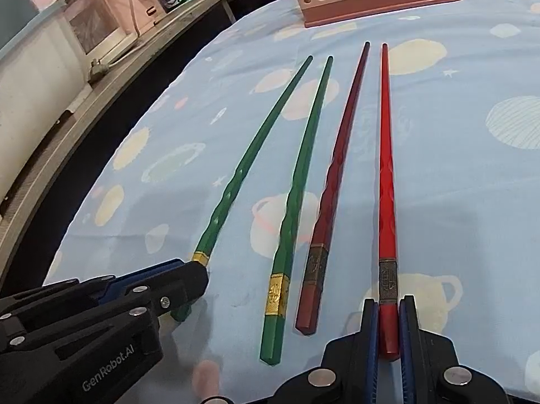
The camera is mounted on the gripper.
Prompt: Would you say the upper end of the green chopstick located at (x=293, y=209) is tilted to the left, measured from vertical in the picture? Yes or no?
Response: no

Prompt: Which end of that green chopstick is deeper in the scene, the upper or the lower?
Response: the upper end

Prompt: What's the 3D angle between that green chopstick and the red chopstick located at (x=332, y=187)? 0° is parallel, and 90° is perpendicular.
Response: 4 deg

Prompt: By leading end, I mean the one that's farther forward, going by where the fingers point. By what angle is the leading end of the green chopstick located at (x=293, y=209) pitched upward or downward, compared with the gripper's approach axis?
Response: upward by 39 deg

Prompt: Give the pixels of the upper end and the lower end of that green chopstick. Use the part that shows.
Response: (x=331, y=56) and (x=269, y=364)

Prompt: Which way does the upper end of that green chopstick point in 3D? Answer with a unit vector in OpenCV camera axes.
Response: (0.20, -0.77, 0.61)

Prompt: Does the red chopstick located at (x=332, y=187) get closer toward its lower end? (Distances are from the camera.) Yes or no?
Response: yes

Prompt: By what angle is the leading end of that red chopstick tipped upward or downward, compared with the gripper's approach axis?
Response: upward by 40 deg

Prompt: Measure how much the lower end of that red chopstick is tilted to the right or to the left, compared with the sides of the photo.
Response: to the left by 12 deg

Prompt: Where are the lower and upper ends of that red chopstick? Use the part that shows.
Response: (x=304, y=334) and (x=368, y=41)

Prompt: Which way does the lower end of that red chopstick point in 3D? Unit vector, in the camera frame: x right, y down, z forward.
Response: (-0.26, 0.78, -0.57)

